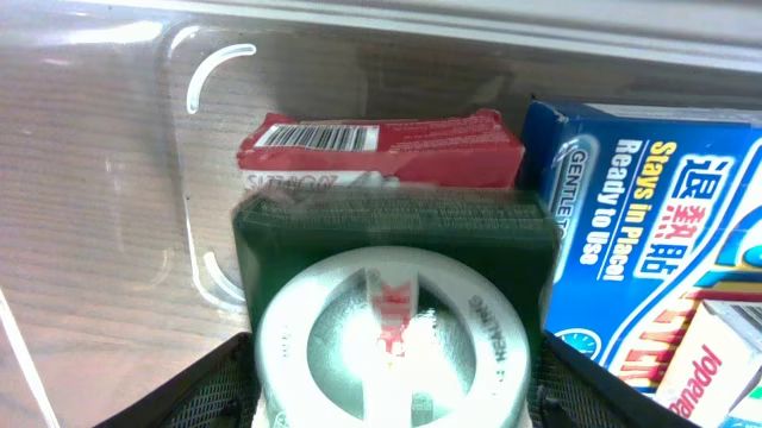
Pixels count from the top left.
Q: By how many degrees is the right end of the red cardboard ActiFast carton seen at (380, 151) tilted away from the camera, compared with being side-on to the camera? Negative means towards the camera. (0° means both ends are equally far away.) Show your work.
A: Ends: right (523, 150); left (237, 153)
Axis, left to right (right, down, forward): x=1.00, y=-0.01, z=-0.05
Result: -3
